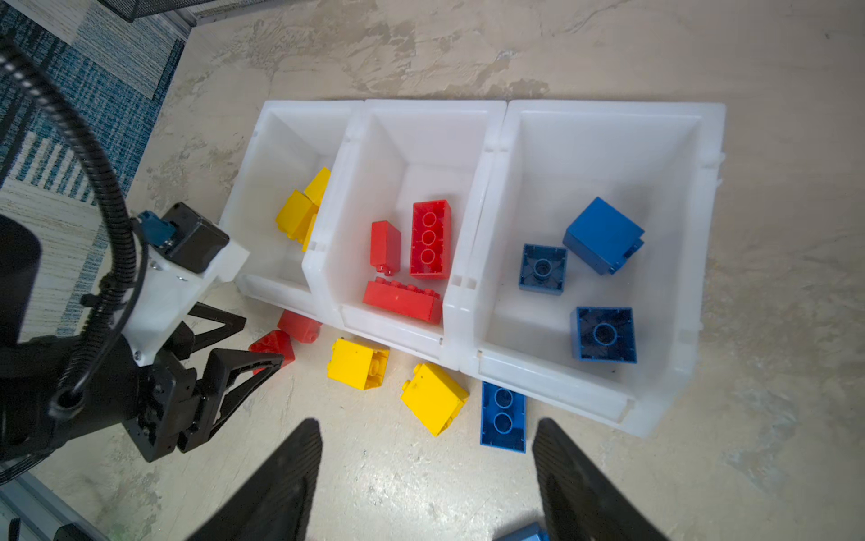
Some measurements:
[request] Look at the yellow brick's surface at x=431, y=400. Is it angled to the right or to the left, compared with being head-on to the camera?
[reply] to the left
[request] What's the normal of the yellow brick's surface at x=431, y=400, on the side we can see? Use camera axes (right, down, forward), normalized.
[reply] (-0.30, -0.26, -0.92)
